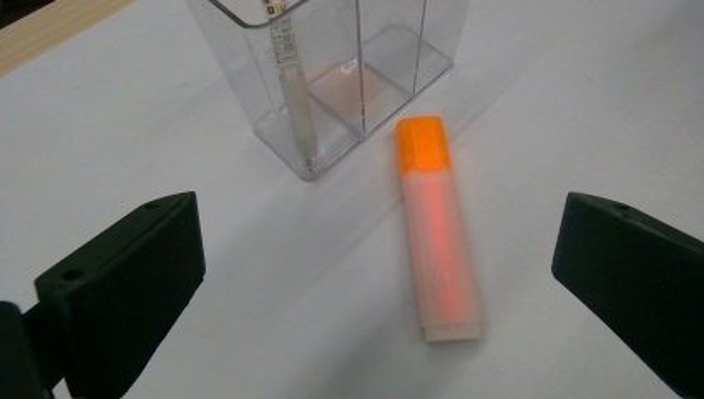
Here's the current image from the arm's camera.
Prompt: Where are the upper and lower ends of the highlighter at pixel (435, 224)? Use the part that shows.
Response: (418, 115) and (453, 340)

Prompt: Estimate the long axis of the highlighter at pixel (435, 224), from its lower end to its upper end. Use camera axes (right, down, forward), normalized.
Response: (-0.05, -0.91, 0.42)

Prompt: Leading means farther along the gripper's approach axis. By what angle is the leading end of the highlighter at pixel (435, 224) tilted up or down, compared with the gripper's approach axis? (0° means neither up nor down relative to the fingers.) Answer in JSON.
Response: {"direction": "up", "degrees": 48}

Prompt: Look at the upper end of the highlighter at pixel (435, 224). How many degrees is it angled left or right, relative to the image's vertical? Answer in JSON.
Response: {"direction": "left", "degrees": 9}

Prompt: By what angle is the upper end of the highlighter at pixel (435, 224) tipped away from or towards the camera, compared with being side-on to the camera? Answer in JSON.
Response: {"direction": "away", "degrees": 21}

